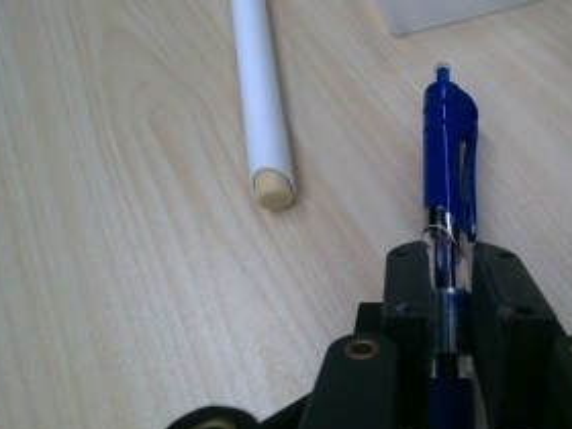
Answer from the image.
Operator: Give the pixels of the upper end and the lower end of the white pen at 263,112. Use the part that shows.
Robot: 248,0 and 276,209
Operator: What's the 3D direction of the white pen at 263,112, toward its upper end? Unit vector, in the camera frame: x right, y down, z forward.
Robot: [-0.11, -0.81, 0.57]
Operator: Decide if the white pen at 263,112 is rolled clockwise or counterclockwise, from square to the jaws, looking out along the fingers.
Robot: Counterclockwise.
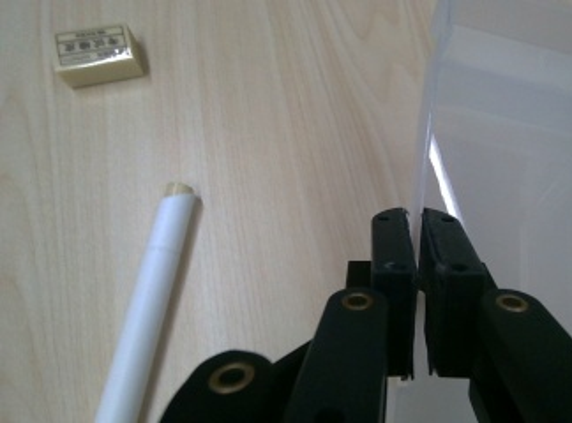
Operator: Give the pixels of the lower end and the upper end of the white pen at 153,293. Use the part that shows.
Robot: 115,422 and 185,184
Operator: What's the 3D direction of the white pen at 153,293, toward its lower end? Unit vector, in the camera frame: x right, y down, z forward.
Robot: [-0.17, 0.93, -0.33]
